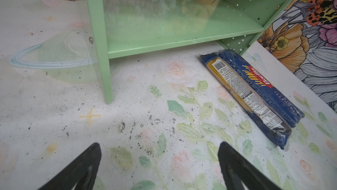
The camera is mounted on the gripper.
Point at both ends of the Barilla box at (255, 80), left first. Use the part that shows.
(221, 48) and (300, 123)
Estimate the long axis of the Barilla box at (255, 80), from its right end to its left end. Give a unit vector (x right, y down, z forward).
[-0.50, -0.79, 0.35]
